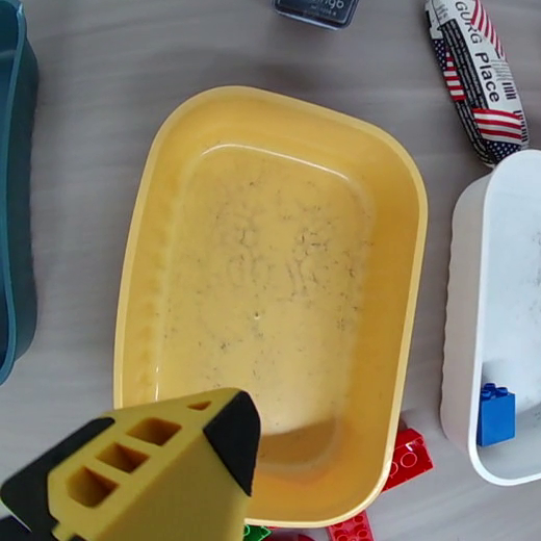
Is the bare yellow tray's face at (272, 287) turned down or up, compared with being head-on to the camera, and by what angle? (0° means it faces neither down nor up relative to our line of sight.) 3° down
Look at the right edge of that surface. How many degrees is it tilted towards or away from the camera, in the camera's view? 8° away from the camera
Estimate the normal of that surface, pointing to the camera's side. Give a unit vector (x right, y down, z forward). (0.13, 0.01, -0.99)
